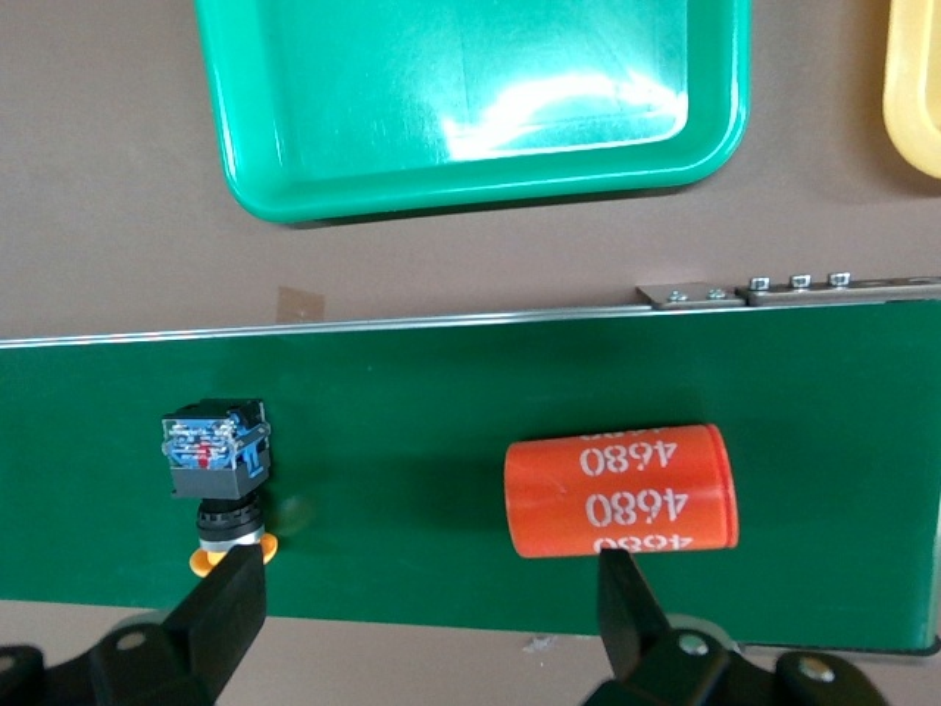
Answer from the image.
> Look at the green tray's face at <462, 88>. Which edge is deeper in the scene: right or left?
Left
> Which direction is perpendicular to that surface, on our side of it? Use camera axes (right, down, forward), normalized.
(-0.20, 0.22, -0.96)
